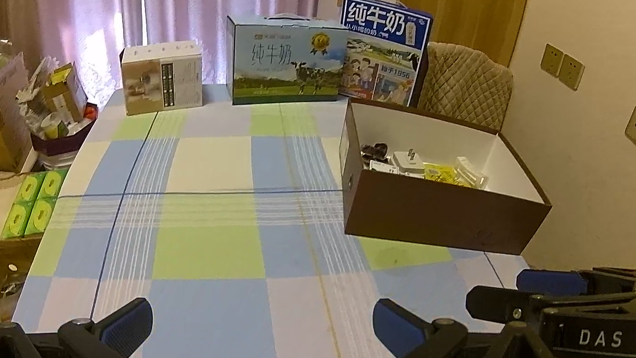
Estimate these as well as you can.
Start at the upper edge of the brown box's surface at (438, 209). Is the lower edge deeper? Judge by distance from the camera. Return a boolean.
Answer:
True
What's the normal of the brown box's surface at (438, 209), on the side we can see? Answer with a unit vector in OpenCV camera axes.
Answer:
x=-0.02, y=0.60, z=-0.80
